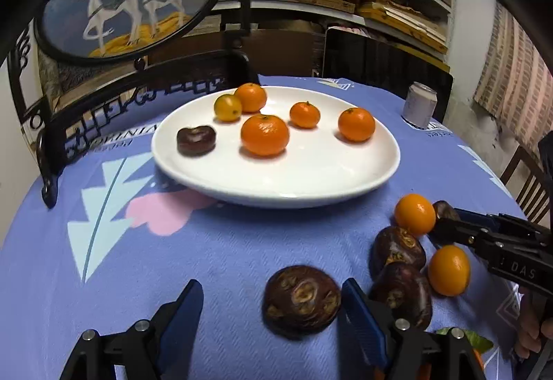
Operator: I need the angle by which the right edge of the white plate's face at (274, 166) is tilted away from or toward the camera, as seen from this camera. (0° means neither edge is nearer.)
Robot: 7 deg away
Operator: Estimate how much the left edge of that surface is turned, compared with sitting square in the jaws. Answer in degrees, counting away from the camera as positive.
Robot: -3
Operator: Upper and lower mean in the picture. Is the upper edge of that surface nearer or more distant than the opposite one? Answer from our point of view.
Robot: More distant
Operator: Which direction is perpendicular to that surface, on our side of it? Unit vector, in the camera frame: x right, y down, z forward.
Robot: [0.07, -0.73, -0.68]
